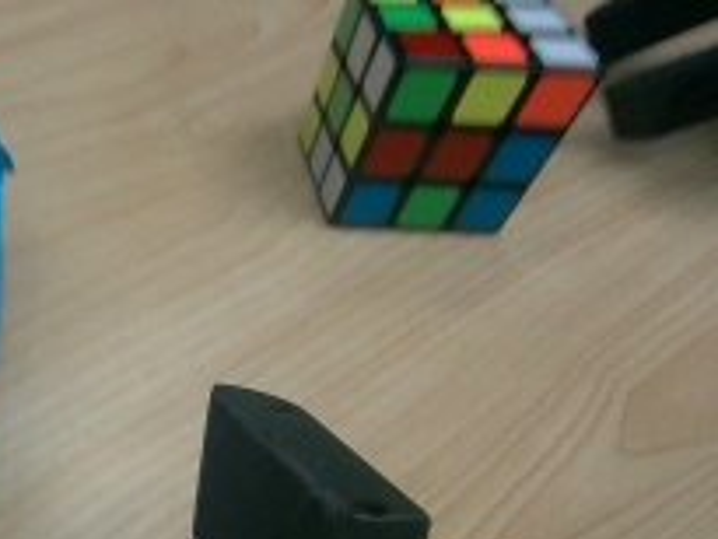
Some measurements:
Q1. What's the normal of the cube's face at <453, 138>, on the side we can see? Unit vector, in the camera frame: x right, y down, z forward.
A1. (0.23, 0.66, -0.72)

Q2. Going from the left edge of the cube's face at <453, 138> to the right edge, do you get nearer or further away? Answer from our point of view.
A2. Further away

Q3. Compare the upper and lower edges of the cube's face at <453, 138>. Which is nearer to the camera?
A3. The upper edge

